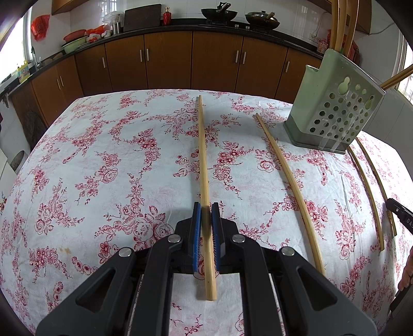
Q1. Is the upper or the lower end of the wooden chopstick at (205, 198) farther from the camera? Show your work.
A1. Ends: upper (199, 95); lower (211, 300)
Axis, lower to upper (right, down, forward): (-0.05, -0.79, 0.61)
Result: The upper end.

